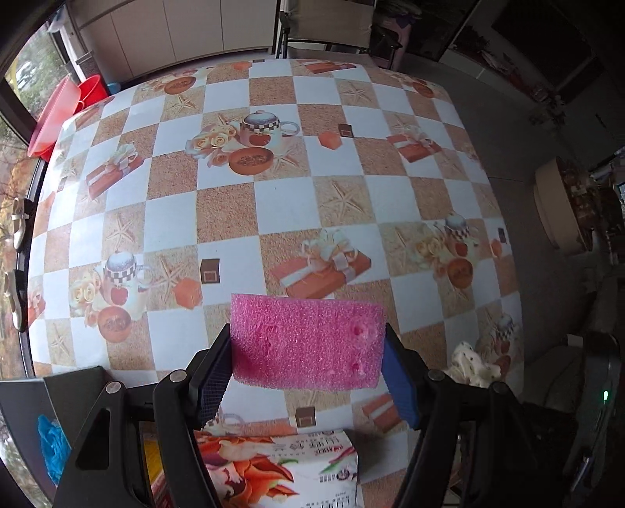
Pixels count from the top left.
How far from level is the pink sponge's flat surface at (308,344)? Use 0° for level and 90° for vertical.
8 degrees

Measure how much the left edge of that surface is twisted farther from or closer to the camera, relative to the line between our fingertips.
0 degrees

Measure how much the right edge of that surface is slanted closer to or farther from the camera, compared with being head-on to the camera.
2 degrees farther

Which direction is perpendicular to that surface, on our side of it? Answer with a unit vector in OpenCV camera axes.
x=0.05, y=-0.16, z=-0.99

